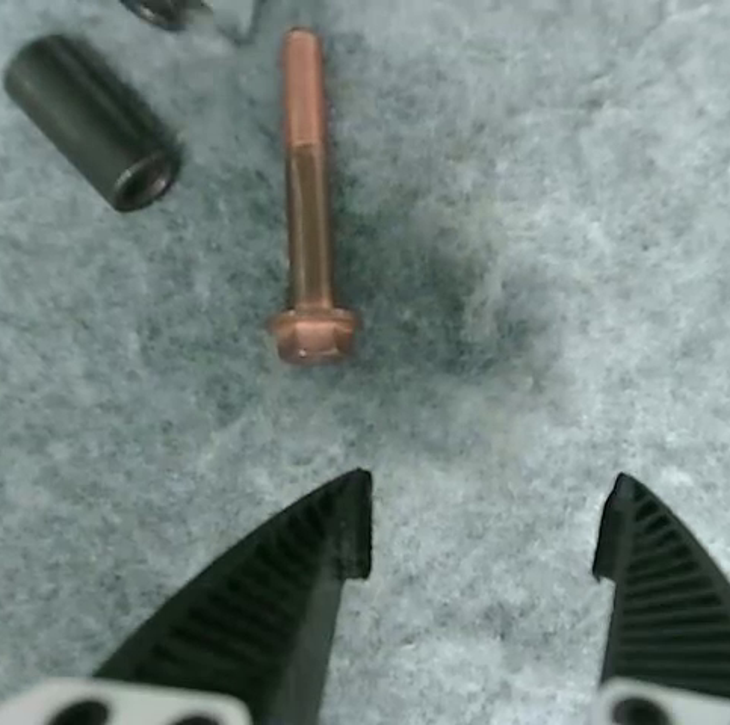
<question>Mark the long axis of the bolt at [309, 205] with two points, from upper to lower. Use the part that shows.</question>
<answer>[301, 29] and [315, 363]</answer>
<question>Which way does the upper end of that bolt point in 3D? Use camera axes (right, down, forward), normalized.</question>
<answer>[-0.05, -0.99, 0.13]</answer>
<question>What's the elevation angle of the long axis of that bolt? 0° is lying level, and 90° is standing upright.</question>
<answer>5 degrees.</answer>
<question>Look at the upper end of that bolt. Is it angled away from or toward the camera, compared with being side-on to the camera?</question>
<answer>Away.</answer>
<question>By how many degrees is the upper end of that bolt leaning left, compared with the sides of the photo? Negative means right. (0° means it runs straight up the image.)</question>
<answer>2</answer>
